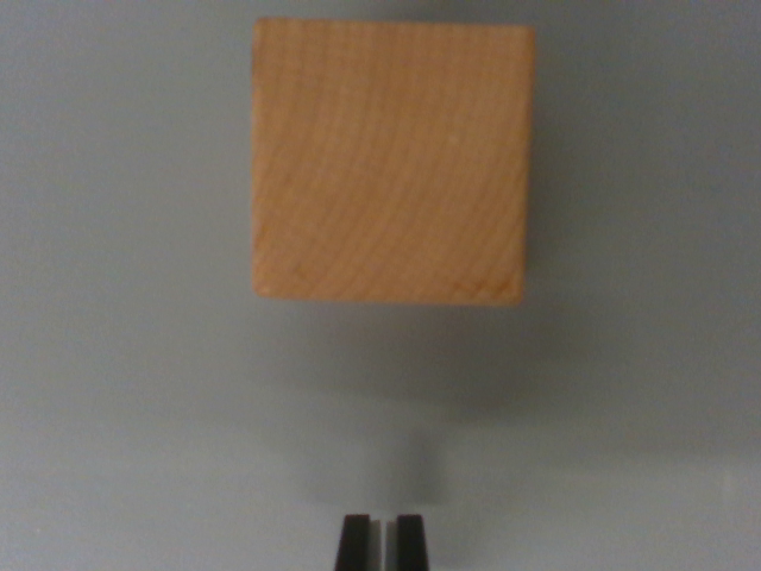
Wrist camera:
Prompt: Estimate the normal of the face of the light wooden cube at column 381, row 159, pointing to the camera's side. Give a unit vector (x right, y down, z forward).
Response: x=-0.01, y=0.06, z=-1.00

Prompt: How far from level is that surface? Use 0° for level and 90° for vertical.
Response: 1°

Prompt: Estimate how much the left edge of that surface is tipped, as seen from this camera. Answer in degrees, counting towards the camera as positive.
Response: -1

